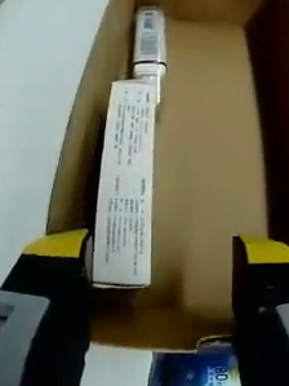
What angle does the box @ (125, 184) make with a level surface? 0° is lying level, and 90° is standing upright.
0°
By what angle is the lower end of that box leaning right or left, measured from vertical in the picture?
Left by 4°
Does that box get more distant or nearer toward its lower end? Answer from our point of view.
Nearer
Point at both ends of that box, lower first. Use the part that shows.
(120, 288) and (134, 80)
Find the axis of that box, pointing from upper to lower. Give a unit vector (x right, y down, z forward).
[-0.04, 0.96, -0.27]
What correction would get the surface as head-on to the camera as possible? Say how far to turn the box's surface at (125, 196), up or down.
Turn it down by 15°
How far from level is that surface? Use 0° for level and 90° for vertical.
1°
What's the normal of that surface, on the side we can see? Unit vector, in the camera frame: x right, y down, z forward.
[0.01, -0.26, -0.96]
